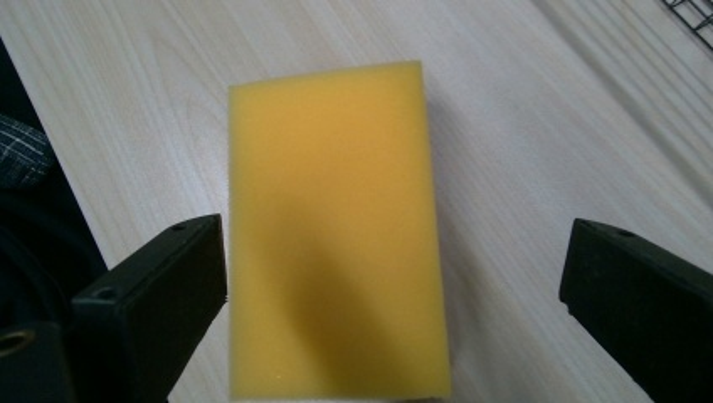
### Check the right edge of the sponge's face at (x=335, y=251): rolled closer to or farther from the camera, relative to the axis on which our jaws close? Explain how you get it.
Normal (right, down, forward): x=-0.14, y=-0.15, z=-0.98
Line between the fingertips: x=1.00, y=0.01, z=0.01
Result: closer to the camera

